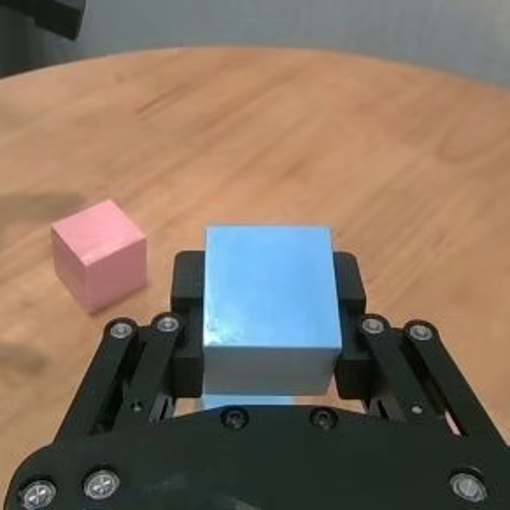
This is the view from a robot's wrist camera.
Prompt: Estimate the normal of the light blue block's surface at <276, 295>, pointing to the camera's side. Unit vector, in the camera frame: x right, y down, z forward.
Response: x=0.05, y=-0.49, z=-0.87

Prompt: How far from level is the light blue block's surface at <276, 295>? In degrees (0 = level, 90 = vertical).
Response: 15 degrees

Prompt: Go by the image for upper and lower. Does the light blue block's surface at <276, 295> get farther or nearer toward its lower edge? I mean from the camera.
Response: Nearer

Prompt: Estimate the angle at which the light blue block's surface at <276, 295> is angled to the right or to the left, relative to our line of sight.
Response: 5 degrees right

